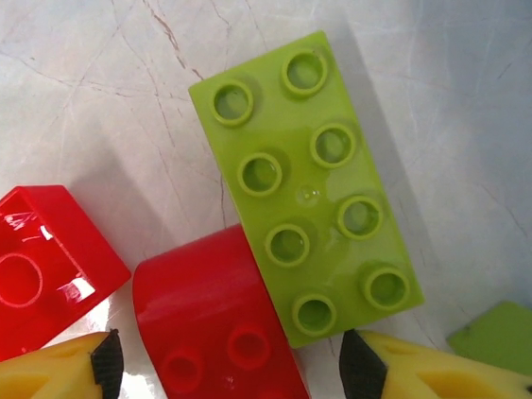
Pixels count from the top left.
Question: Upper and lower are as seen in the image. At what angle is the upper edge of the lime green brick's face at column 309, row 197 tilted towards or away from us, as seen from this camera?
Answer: towards by 4 deg

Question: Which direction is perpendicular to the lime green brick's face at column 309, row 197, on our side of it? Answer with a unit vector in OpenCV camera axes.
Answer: (0.02, 0.08, -1.00)

